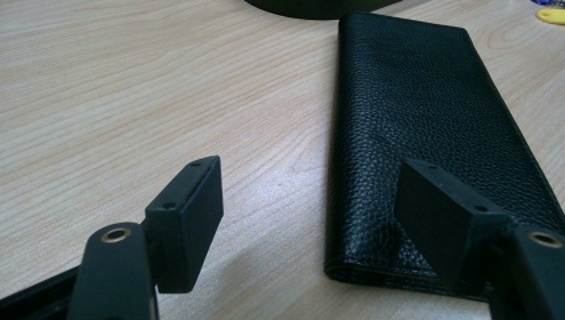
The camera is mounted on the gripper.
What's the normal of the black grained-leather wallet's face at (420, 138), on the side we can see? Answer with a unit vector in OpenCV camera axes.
x=0.04, y=-0.60, z=-0.80
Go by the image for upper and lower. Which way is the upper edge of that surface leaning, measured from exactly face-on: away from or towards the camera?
Away.
